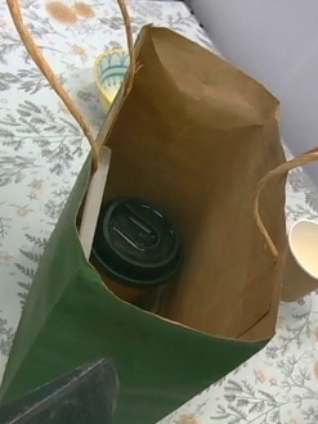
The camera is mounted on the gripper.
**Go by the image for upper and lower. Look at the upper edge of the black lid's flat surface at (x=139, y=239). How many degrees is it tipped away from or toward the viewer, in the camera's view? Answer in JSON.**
{"direction": "away", "degrees": 33}

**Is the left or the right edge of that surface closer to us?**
the left edge

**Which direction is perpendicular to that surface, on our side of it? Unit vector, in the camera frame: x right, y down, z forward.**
x=0.44, y=-0.54, z=-0.72

